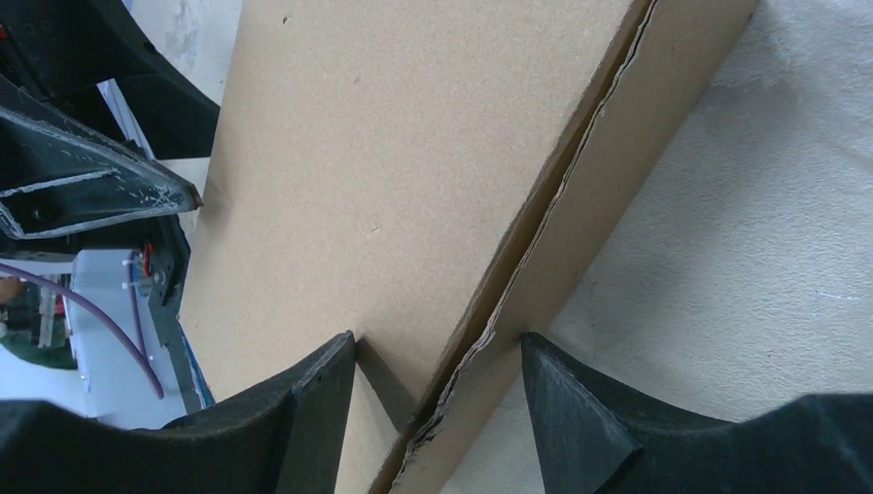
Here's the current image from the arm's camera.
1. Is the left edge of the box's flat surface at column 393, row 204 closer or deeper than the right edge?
Deeper
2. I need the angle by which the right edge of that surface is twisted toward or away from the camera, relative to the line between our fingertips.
Toward by 43 degrees
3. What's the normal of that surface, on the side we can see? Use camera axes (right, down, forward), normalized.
[-0.69, 0.00, -0.72]
